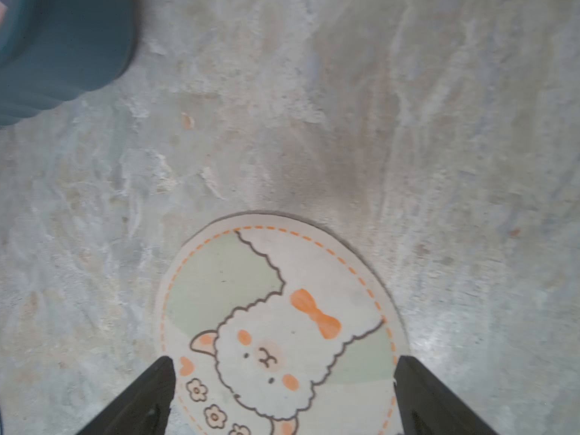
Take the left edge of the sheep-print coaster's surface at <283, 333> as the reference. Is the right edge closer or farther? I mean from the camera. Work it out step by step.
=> Normal (right, down, forward): x=-0.26, y=0.10, z=-0.96
Result: closer
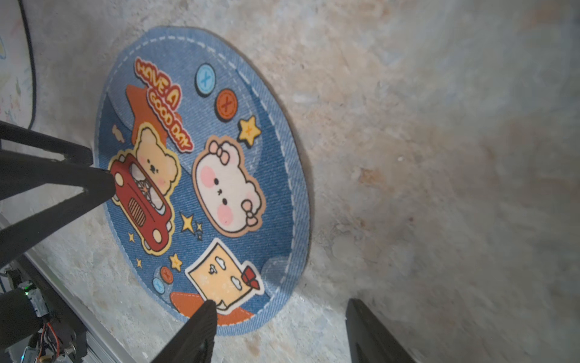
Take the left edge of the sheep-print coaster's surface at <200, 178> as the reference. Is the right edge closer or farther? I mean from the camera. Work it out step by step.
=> Normal (right, down, forward): x=-0.39, y=0.17, z=-0.91
Result: closer
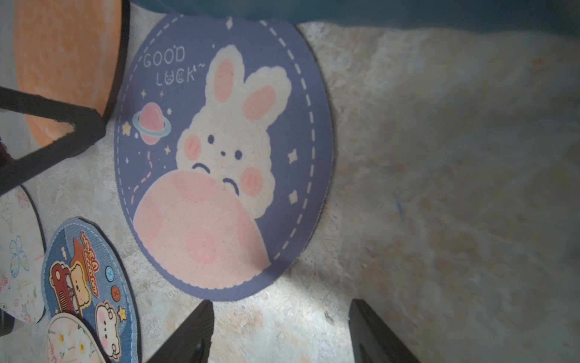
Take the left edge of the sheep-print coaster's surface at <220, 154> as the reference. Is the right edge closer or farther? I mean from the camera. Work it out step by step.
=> Normal (right, down, forward): x=-0.39, y=0.03, z=-0.92
Result: closer
